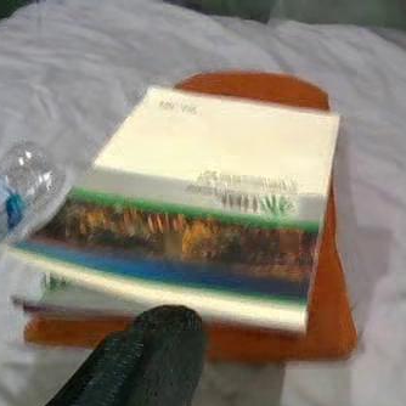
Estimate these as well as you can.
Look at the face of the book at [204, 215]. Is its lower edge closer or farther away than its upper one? Closer
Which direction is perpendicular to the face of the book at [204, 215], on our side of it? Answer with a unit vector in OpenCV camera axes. x=-0.07, y=-0.80, z=-0.59
